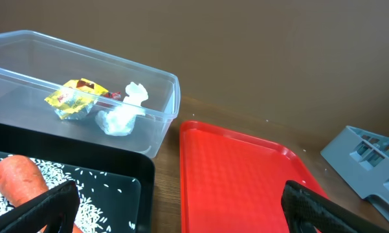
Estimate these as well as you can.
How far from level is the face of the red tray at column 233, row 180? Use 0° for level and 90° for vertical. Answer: 0°.
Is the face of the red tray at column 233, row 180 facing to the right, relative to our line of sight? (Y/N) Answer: Y
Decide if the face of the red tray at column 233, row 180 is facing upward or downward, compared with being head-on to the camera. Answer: Up.
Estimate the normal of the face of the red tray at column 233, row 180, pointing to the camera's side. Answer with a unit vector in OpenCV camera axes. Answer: (0.34, -0.82, -0.46)
